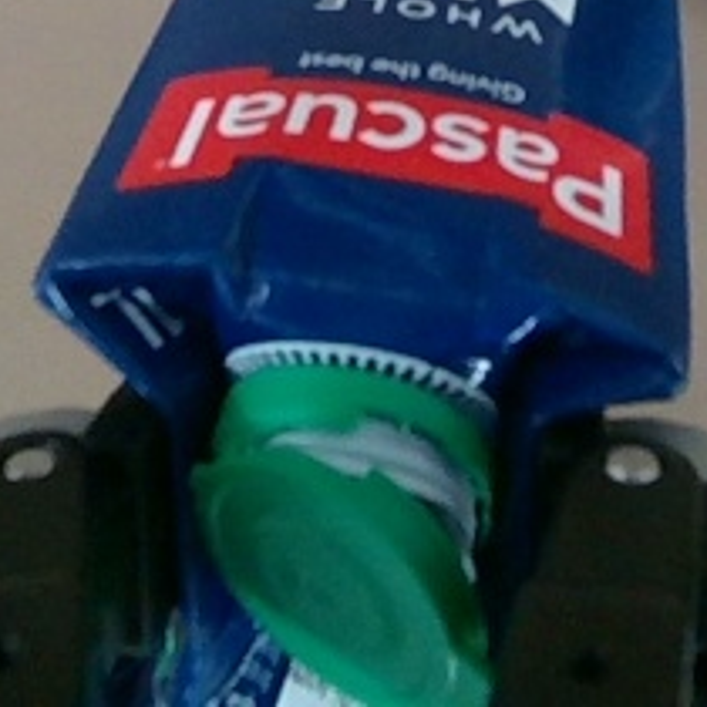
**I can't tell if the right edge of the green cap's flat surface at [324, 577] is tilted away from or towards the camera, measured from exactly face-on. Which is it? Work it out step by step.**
Normal (right, down, forward): x=-0.45, y=0.51, z=-0.74
Result: towards the camera

